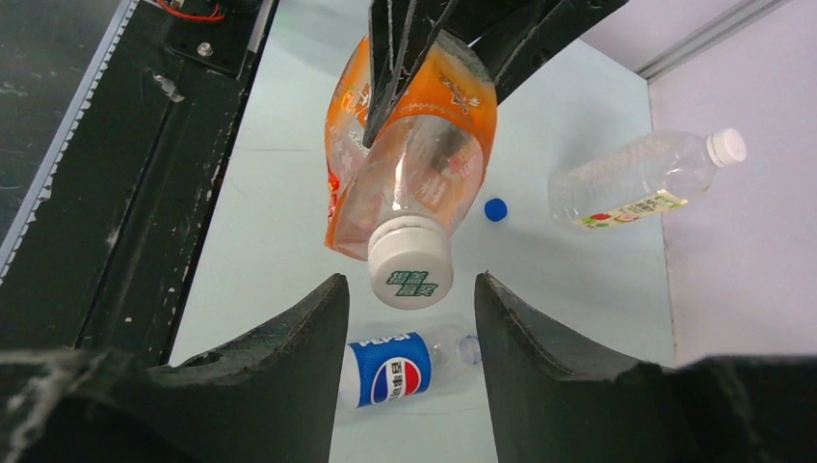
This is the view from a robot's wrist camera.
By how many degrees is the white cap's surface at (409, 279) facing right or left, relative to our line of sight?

Right by 10°.

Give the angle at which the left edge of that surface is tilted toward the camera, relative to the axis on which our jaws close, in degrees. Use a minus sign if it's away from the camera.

8

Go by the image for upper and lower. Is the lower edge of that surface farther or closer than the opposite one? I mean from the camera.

Farther.

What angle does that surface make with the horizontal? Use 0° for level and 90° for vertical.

51°.

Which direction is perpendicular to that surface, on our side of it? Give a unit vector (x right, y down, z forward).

x=0.13, y=0.54, z=-0.83

